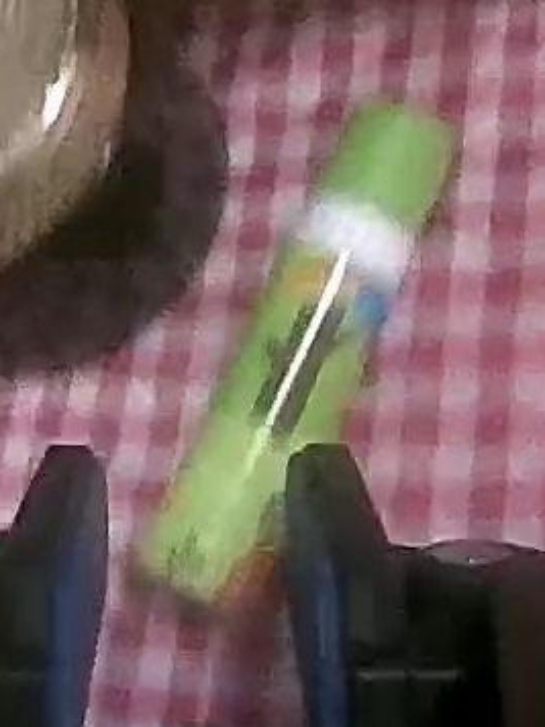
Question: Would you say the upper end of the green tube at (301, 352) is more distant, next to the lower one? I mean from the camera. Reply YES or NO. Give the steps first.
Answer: Ends: upper (425, 107); lower (173, 595)
Axis, lower to upper (right, down, forward): [0.45, -0.88, 0.16]
Result: YES

